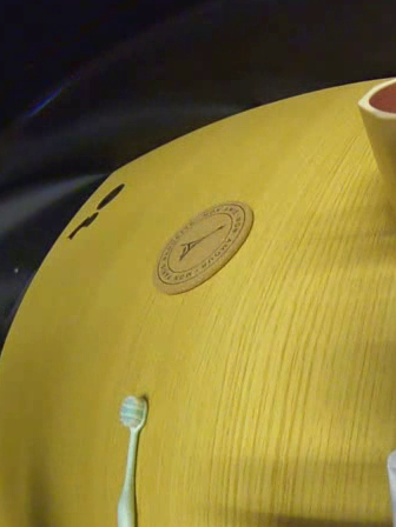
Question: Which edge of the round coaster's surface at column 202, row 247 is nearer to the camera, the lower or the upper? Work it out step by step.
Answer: Normal (right, down, forward): x=-0.62, y=-0.59, z=-0.52
Result: Lower

